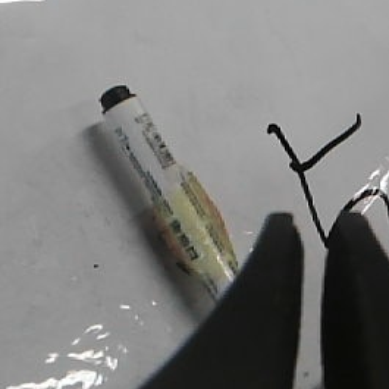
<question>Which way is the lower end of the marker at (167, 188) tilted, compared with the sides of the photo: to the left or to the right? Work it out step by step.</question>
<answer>Ends: lower (226, 290); upper (109, 89)
Result: to the right</answer>
